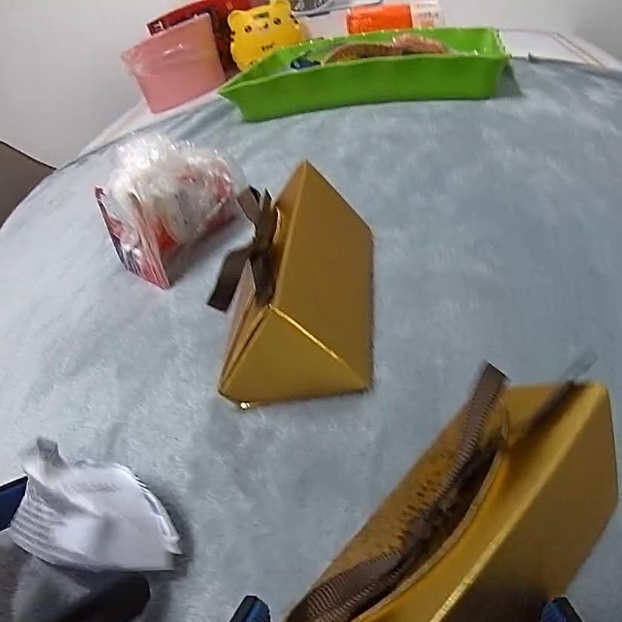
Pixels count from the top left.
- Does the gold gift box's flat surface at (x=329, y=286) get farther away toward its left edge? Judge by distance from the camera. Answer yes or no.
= No
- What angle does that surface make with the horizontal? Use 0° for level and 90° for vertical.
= 63 deg
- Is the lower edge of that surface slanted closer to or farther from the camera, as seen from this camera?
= Closer
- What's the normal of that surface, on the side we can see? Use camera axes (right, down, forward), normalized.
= [0.74, -0.43, -0.52]
